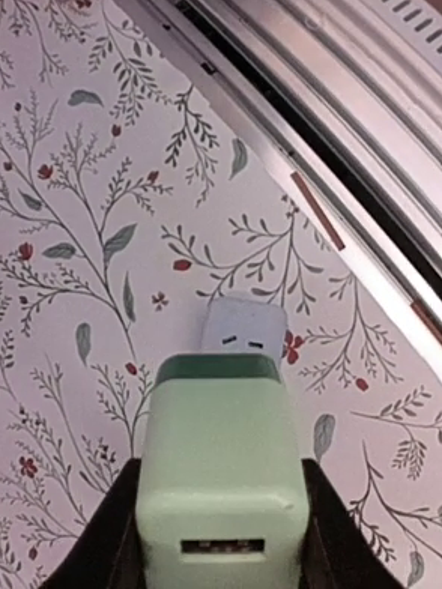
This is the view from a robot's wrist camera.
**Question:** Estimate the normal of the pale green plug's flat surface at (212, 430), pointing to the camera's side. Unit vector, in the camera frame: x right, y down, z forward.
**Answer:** x=-0.05, y=-0.90, z=-0.42

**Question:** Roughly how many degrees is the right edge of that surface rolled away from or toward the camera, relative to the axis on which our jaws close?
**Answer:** Toward the camera by 3°

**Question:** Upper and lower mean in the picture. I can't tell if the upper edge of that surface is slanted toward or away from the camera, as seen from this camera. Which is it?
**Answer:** Away from the camera

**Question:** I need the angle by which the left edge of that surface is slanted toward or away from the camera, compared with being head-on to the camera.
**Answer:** Away from the camera by 5°

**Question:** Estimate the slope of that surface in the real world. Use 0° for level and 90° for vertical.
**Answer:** 59°

